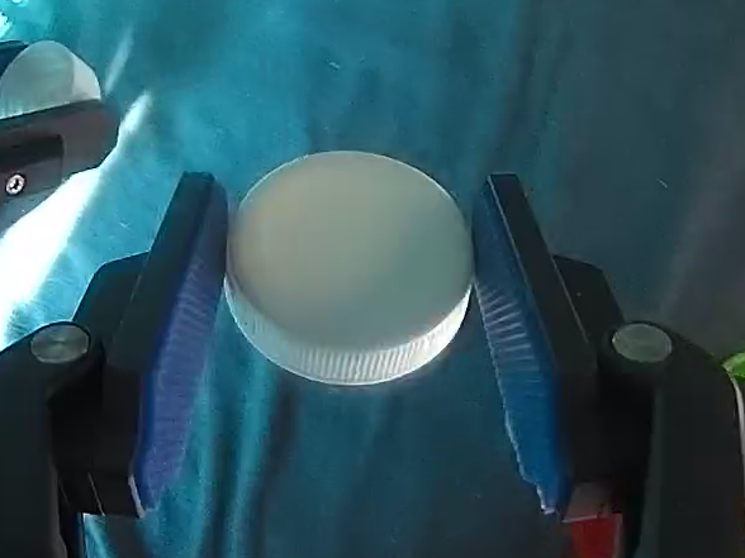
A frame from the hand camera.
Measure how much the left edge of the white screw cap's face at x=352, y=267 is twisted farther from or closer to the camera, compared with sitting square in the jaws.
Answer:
Farther from the camera by 3 deg.
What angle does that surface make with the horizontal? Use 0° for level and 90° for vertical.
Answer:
16 deg.
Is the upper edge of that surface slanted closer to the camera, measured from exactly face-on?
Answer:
No.
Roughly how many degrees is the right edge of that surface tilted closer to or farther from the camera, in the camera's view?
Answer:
Closer to the camera by 3 deg.
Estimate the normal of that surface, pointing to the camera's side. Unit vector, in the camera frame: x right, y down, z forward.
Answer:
x=-0.02, y=-0.37, z=-0.93
